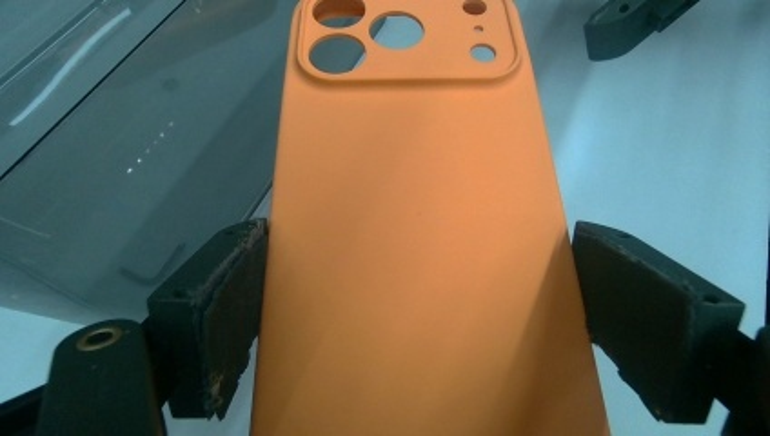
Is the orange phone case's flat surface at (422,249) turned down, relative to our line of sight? no
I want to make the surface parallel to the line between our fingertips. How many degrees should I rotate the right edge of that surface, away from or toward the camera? 0 degrees
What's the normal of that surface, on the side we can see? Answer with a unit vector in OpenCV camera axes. (0.00, -0.37, -0.93)
